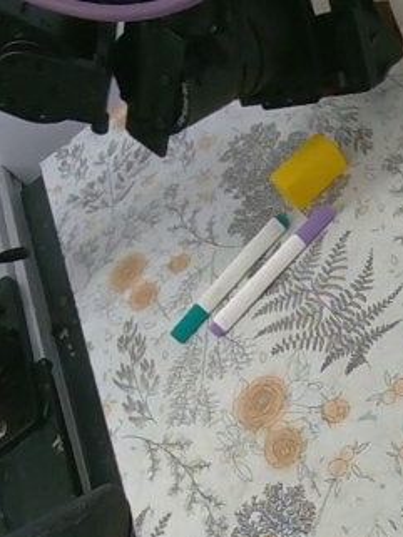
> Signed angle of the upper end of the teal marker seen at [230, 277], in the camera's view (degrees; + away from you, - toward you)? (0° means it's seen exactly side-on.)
7
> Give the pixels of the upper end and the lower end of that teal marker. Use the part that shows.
[285, 215] and [175, 339]
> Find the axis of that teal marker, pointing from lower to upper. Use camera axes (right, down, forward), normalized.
x=0.67, y=-0.74, z=0.11
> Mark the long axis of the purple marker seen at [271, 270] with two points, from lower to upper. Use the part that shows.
[211, 332] and [331, 208]
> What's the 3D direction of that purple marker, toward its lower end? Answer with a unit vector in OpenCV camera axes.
x=-0.69, y=0.72, z=-0.03
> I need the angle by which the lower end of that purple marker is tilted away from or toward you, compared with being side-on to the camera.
toward by 5 deg
